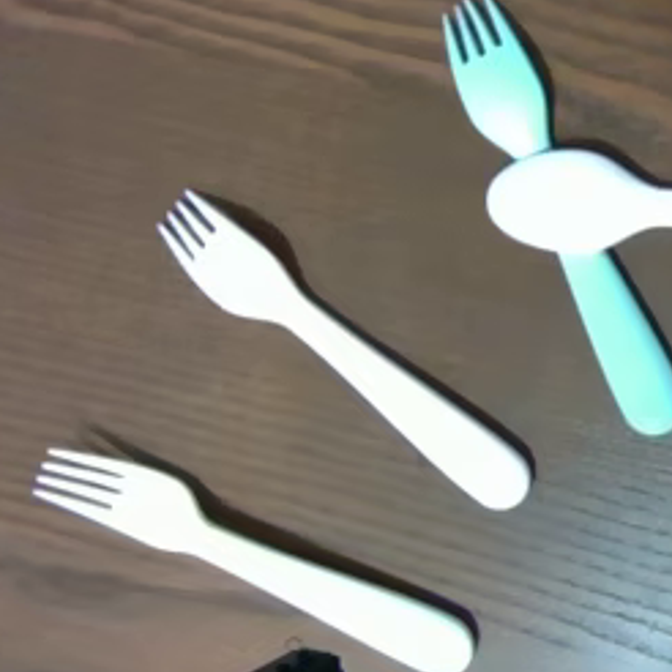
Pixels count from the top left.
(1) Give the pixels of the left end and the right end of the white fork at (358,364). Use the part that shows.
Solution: (165,212) and (526,495)
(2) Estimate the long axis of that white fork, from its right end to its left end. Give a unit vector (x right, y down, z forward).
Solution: (-0.71, -0.60, 0.37)
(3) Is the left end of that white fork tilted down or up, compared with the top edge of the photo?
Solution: up
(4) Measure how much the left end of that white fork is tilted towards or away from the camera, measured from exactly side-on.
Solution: 21 degrees away
